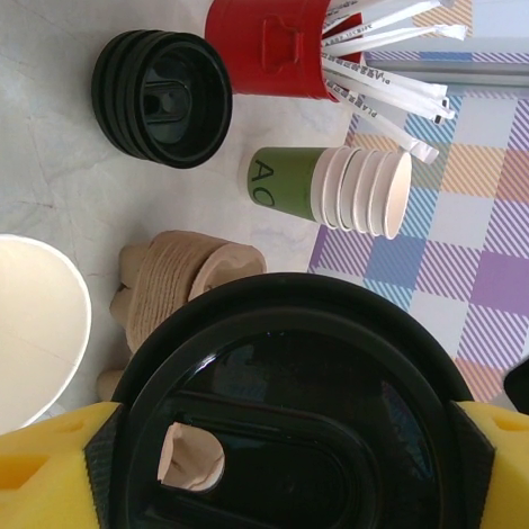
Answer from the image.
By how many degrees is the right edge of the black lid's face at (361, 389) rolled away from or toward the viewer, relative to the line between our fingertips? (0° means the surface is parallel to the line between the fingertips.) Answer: toward by 4 degrees
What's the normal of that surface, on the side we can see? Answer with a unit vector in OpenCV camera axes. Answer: (-0.12, -0.08, -0.99)
